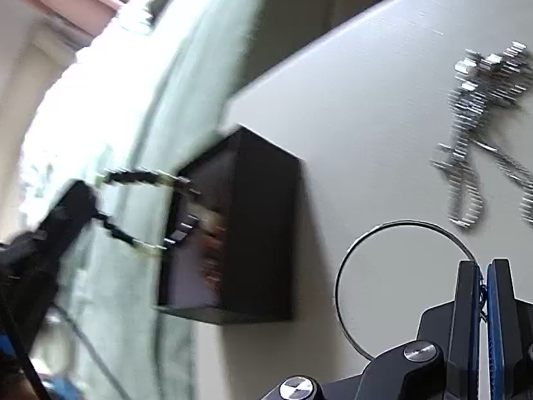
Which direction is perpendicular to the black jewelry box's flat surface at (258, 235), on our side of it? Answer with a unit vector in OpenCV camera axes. [0.58, -0.26, -0.77]
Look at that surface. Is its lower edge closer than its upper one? yes
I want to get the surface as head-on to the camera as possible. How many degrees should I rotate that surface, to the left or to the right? turn it left by 35 deg
